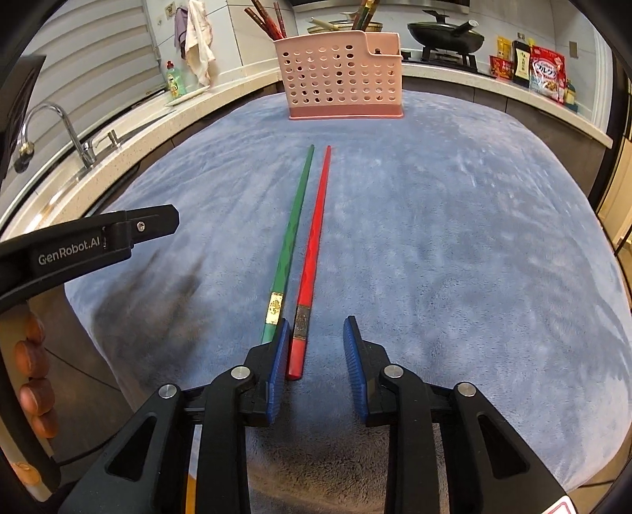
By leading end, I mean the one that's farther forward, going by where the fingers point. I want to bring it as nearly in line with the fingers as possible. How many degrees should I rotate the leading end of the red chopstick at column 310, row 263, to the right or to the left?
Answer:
Turn it left by 7 deg
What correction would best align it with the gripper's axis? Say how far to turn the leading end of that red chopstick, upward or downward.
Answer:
Turn it down by 37 deg
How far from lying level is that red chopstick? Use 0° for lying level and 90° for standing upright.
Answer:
1 deg
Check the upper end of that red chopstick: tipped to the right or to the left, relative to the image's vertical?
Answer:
Right
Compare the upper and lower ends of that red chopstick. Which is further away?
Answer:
Upper
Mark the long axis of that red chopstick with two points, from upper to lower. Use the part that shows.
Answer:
column 329, row 145 and column 293, row 380
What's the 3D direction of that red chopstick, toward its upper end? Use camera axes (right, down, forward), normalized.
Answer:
(0.10, -0.75, 0.65)
